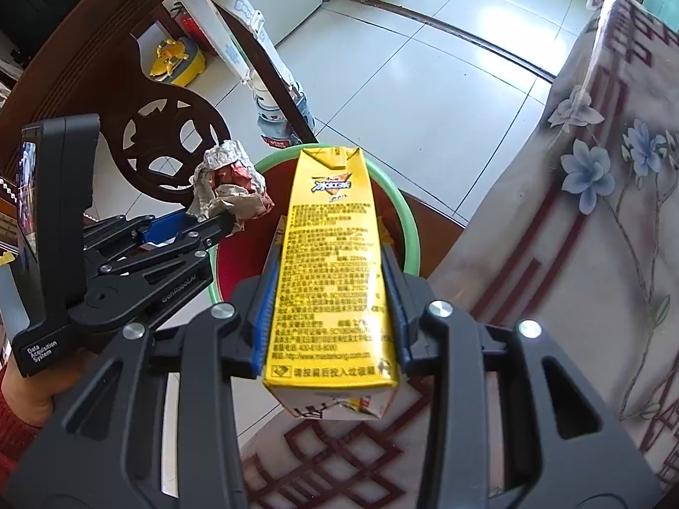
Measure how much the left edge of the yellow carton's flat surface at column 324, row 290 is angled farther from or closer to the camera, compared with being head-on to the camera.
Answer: Farther from the camera by 8 degrees.
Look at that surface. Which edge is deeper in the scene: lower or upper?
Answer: The upper edge.
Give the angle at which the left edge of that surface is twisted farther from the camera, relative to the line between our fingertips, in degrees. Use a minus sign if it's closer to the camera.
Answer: 6
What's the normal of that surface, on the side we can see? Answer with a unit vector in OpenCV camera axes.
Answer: [-0.08, -0.63, -0.78]
